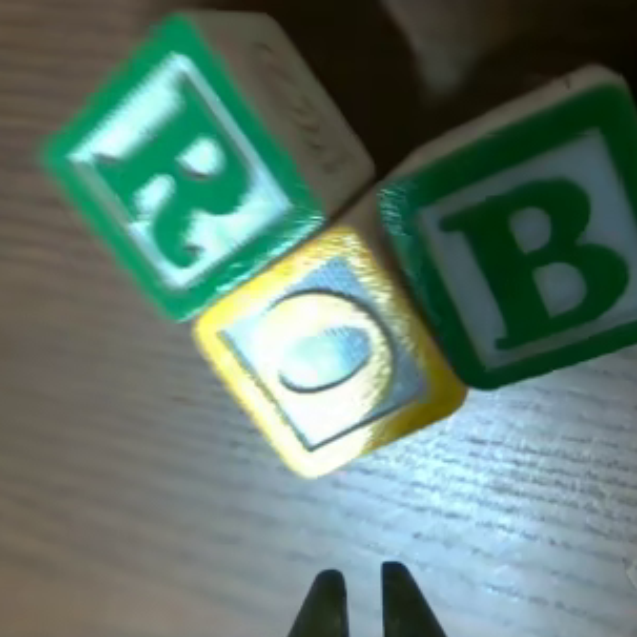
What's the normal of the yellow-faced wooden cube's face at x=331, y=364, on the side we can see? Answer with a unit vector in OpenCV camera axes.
[-0.26, 0.37, -0.89]
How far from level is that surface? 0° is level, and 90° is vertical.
2°.
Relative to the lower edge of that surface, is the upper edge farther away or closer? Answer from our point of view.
Closer.
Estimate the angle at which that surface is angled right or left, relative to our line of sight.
16° left.
